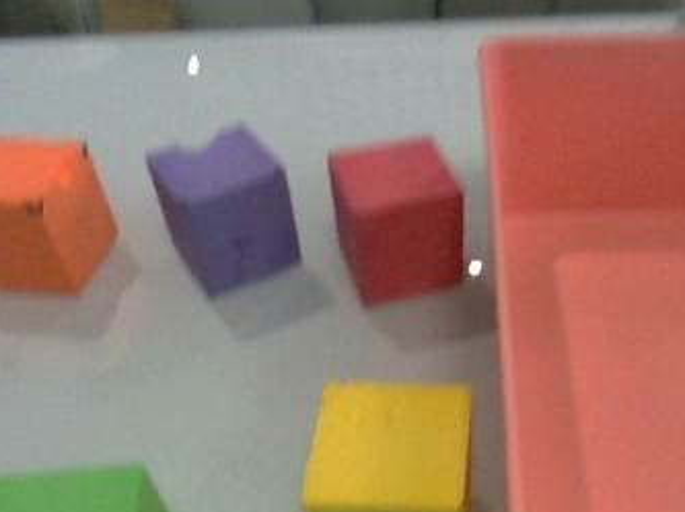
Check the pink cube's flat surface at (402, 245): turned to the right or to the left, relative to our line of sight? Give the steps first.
Normal (right, down, forward): (0.21, 0.57, -0.79)
Result: right
